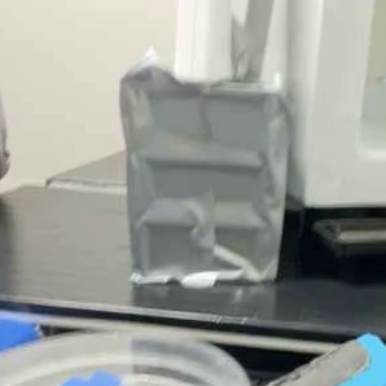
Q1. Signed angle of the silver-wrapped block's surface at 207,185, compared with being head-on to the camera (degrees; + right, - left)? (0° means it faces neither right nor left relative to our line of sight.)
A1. -2

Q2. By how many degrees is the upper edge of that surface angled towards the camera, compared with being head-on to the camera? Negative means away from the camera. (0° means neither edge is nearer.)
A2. 11

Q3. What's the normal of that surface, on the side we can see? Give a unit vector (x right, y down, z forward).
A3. [-0.06, 0.21, -0.98]

